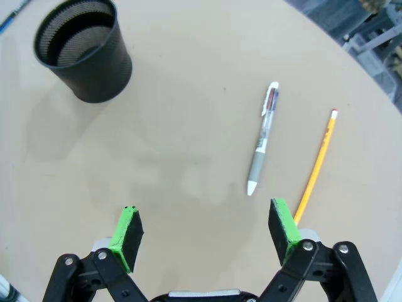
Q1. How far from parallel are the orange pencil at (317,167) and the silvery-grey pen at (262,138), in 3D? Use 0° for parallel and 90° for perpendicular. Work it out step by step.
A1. Ends: lower (294,223); upper (335,108)
Axis, upper to lower (right, down, forward): (-0.45, 0.88, -0.16)
Other ends: upper (274,81); lower (249,195)
Other axis, lower to upper: (0.27, -0.95, 0.17)
Result: 11°

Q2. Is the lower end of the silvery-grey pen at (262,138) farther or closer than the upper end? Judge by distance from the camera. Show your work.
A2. Ends: lower (249,195); upper (274,81)
Axis, upper to lower (right, down, forward): (-0.27, 0.95, -0.17)
Result: Closer

